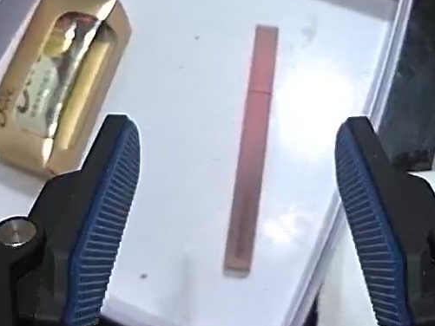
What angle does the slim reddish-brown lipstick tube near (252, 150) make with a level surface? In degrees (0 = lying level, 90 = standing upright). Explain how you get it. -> Ends: upper (267, 25); lower (235, 274)
Axis, lower to upper (right, down, forward): (0.14, -0.97, 0.22)
Up: (-0.09, -0.22, -0.97)
Result: 1°.
